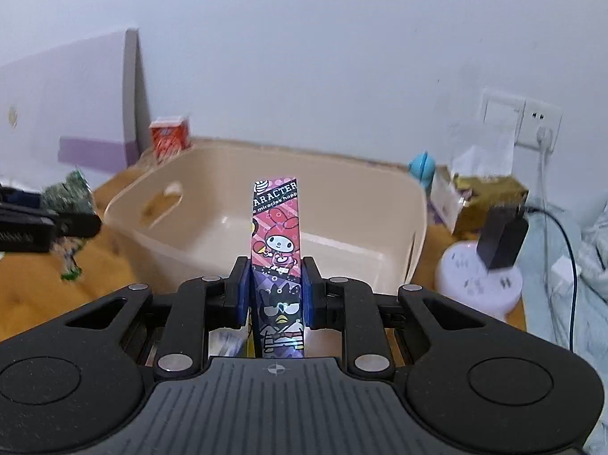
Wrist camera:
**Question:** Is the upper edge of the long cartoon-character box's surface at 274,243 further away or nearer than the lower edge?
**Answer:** further away

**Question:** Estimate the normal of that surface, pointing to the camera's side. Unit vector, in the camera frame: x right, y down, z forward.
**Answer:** x=-0.03, y=-0.46, z=-0.89

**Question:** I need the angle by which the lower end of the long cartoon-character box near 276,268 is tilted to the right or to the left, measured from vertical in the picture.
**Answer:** 1 deg to the right

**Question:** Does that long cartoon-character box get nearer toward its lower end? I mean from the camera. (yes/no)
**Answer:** yes

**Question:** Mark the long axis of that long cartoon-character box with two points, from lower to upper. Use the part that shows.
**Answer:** 278,359 and 274,178

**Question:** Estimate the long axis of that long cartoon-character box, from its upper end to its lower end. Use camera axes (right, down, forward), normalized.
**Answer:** x=0.06, y=0.90, z=-0.43

